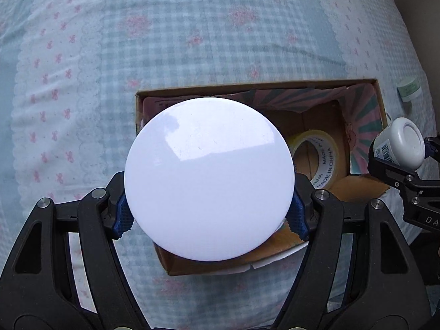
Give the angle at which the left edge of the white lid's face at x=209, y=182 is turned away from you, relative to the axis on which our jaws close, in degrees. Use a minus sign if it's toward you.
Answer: 1
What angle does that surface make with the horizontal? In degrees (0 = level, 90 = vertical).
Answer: 16°
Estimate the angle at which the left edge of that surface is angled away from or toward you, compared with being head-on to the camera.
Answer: 0°
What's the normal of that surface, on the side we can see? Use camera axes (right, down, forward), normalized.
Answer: (0.04, -0.13, -0.99)
